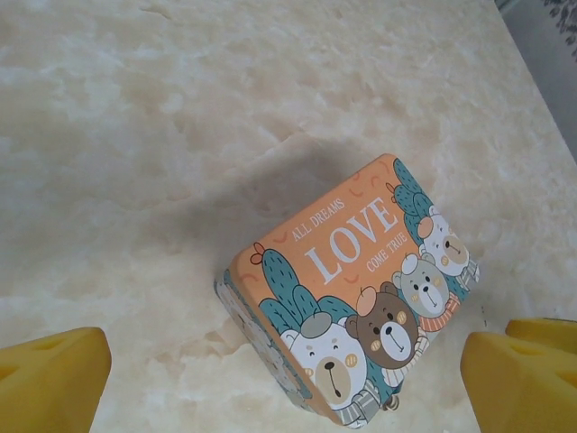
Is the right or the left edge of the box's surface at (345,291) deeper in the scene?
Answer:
The right edge.
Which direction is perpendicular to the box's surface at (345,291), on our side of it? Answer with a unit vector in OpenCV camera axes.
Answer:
x=0.39, y=-0.34, z=-0.86
